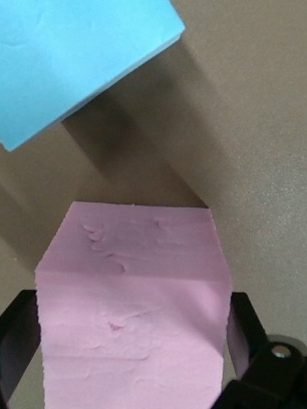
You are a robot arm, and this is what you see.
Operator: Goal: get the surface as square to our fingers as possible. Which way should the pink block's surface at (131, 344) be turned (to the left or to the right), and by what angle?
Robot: Turn it 2 degrees right.
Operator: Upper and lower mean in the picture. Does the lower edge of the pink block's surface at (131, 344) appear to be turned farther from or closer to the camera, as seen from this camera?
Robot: Farther.
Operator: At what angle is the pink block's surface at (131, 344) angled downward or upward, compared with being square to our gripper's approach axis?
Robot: 12 degrees down.
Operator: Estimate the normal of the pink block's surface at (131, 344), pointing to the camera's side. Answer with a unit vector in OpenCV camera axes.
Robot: x=-0.04, y=0.37, z=-0.93
